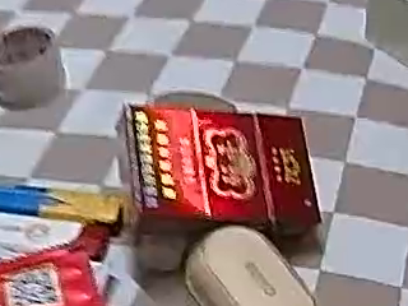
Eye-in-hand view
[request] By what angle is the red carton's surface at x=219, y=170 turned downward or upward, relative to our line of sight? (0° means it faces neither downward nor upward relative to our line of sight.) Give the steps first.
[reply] Normal (right, down, forward): [0.33, -0.45, -0.83]
Result: 27° upward
